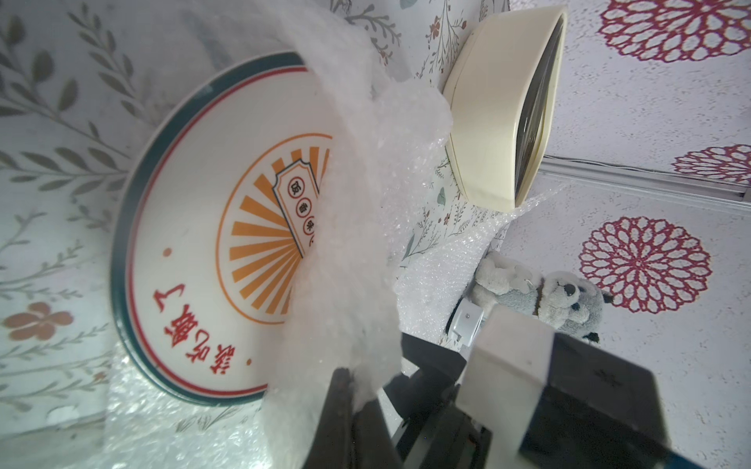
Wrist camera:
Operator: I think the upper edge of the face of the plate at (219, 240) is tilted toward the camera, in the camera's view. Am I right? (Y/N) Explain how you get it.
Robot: Normal (right, down, forward): [0.75, 0.31, -0.58]
Result: Y
